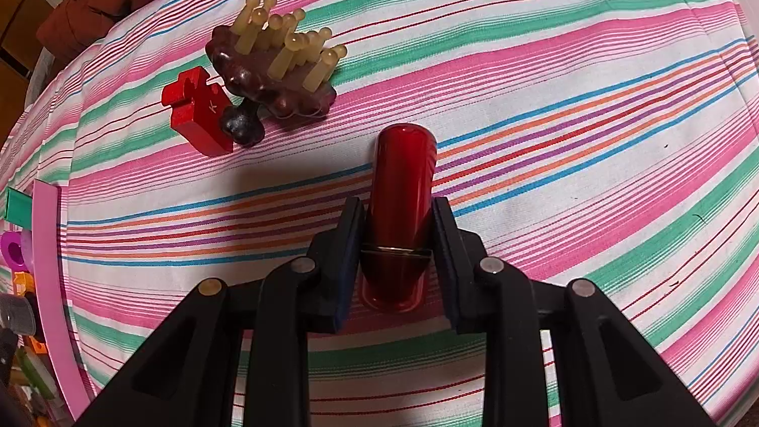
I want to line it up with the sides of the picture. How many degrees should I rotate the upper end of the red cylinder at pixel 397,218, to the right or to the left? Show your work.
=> Ends: upper 405,123; lower 388,312
Result: Turn it left by 5°.
